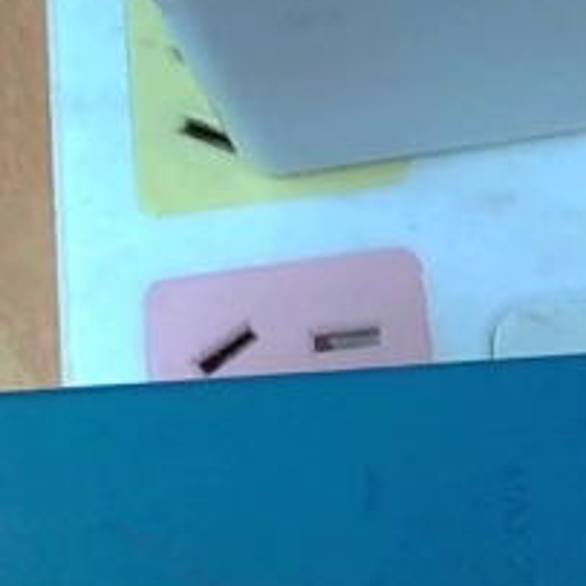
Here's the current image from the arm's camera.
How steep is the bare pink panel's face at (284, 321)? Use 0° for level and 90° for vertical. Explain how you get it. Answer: Normal (right, down, forward): [-0.16, -0.29, -0.94]
Up: [-0.17, -0.28, -0.95]
Result: 1°
